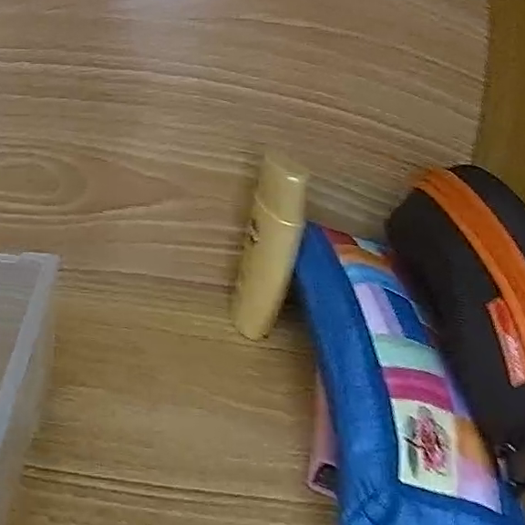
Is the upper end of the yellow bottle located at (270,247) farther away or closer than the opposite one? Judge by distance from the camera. Closer
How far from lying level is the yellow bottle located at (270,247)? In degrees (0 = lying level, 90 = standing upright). 88 degrees
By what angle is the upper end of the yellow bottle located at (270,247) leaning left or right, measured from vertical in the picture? Right by 12 degrees
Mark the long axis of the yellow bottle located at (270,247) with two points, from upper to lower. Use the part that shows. (285,155) and (247,337)
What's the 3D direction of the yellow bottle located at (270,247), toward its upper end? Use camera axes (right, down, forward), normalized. (0.23, -0.85, -0.46)
